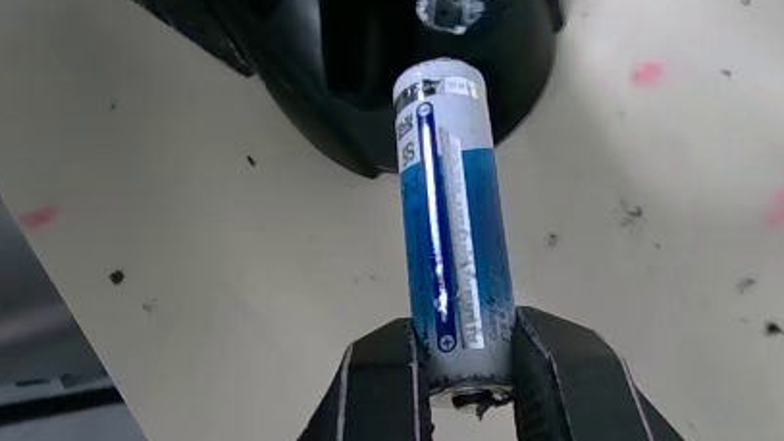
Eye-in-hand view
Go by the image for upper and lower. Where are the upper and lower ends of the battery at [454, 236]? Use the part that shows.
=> [429, 61] and [479, 408]
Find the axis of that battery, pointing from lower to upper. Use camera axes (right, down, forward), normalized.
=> (-0.07, -0.80, 0.59)
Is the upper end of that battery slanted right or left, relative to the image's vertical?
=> Left
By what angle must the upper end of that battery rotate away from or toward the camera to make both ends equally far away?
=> Turn it toward the camera by 36°
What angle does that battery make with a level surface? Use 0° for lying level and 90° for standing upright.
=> 20°
